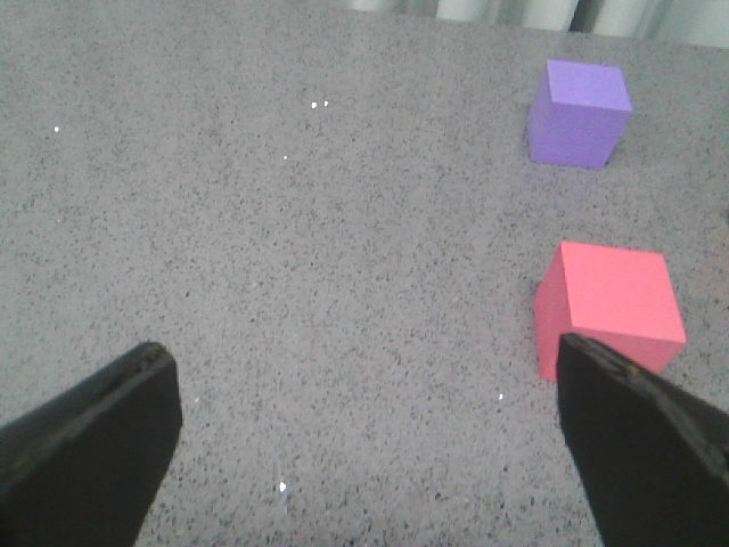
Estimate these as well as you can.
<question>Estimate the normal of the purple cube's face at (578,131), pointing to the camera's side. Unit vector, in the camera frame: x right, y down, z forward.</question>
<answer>x=-0.17, y=0.79, z=-0.59</answer>
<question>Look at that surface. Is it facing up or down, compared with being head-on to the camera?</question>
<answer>down</answer>
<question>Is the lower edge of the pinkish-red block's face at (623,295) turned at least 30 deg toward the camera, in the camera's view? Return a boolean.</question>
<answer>true</answer>
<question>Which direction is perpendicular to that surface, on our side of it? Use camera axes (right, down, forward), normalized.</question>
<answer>x=0.04, y=-0.60, z=-0.80</answer>
